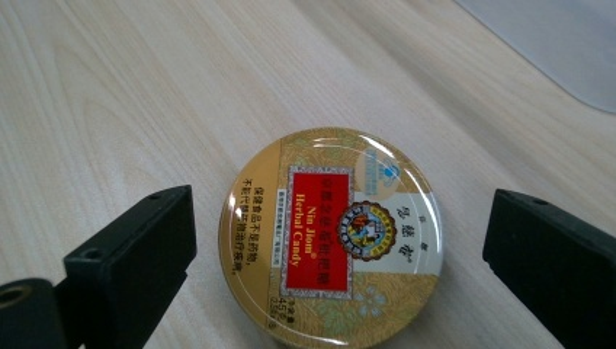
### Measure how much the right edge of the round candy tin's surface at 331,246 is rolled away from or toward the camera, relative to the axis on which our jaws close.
4° toward the camera

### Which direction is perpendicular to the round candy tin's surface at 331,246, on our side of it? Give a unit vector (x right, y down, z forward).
[-0.05, -0.32, -0.95]

